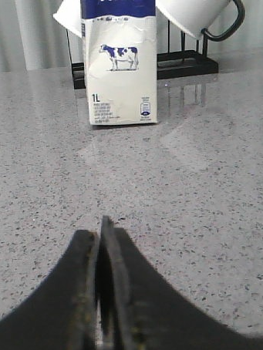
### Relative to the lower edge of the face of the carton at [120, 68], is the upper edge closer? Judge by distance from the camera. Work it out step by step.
Normal (right, down, forward): x=0.04, y=0.47, z=-0.88
Result: yep

